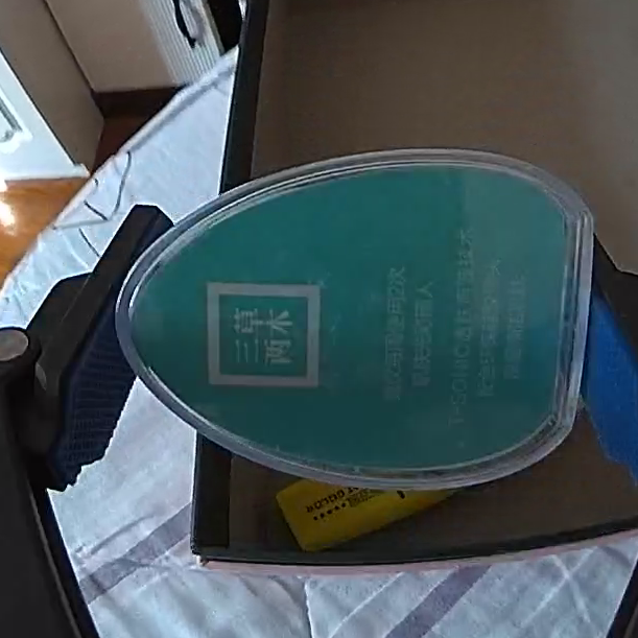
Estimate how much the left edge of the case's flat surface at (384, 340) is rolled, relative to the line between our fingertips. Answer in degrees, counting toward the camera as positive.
0
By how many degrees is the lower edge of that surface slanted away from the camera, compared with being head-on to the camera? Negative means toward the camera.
7
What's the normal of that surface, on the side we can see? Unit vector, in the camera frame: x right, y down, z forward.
x=-0.03, y=0.08, z=-1.00
